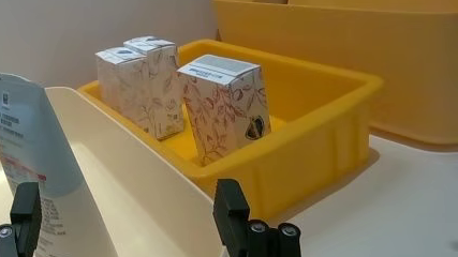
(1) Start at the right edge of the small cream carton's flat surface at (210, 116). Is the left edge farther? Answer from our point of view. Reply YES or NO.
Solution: YES
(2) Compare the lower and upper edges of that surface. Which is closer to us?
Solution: the upper edge
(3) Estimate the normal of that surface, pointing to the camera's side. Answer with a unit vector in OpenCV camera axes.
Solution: [-0.70, 0.44, -0.55]
